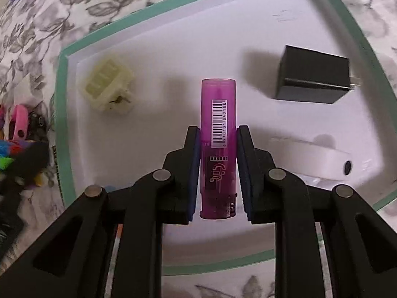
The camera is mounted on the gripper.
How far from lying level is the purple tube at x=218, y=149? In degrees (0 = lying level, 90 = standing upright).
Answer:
9°.
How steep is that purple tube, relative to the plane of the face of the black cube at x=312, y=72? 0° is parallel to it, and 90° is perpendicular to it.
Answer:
7°.
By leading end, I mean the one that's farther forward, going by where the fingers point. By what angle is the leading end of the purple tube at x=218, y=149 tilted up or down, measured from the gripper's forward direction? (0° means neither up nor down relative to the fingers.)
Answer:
62° up.
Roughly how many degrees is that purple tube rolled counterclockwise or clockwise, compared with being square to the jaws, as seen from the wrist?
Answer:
2° clockwise.
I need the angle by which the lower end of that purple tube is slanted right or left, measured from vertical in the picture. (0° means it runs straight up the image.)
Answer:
2° left.
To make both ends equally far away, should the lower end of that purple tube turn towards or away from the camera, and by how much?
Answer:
Turn it 7° towards the camera.
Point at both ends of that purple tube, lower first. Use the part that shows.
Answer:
x=215, y=219 and x=220, y=78
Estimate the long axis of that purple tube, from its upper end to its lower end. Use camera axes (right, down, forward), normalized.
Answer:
(-0.04, 0.99, 0.11)
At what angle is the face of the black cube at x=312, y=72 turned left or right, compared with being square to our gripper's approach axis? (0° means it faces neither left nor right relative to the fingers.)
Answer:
5° left.
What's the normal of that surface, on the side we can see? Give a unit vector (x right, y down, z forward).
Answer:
(-0.15, -0.03, -0.99)
